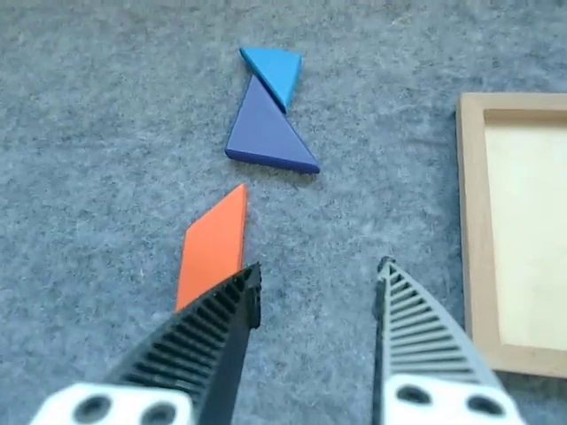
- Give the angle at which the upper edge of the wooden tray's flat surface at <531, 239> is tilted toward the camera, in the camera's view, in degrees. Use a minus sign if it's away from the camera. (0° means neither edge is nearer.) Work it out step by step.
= Normal (right, down, forward): [-0.15, -0.38, -0.91]
Result: -21
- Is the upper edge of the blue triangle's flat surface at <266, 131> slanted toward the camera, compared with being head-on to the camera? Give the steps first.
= Normal (right, down, forward): [-0.15, -0.38, -0.91]
Result: No
